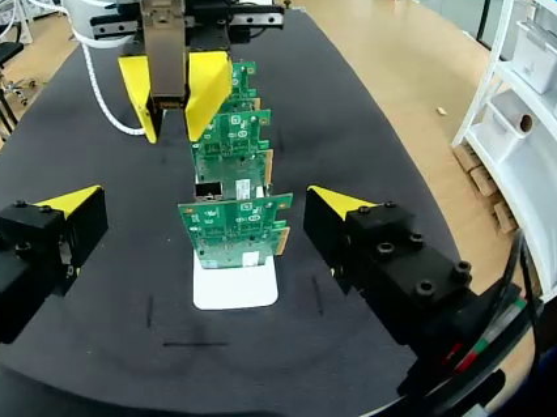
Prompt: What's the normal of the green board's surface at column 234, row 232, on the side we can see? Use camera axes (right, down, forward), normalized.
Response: [0.18, 0.85, -0.49]

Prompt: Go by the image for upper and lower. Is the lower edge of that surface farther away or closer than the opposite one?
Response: farther away

